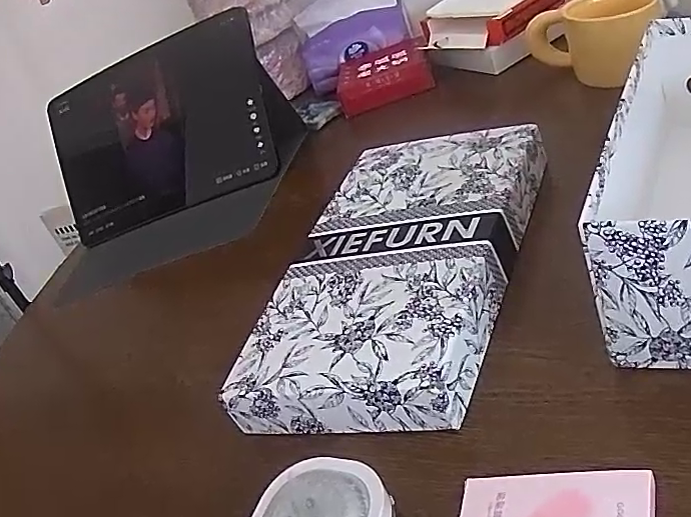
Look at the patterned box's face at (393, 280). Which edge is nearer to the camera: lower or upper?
lower

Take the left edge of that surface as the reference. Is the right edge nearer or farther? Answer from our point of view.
nearer

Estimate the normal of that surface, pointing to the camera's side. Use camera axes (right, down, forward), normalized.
(-0.40, -0.76, -0.51)

